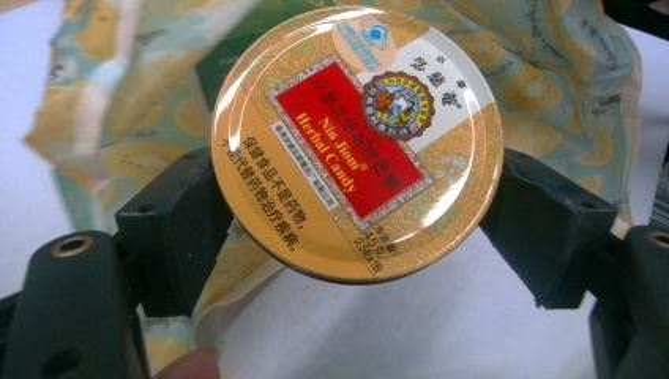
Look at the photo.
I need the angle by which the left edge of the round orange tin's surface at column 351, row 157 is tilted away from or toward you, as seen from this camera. 5° toward
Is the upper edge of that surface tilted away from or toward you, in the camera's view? away
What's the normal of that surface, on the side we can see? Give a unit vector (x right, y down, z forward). x=0.03, y=-0.21, z=-0.98
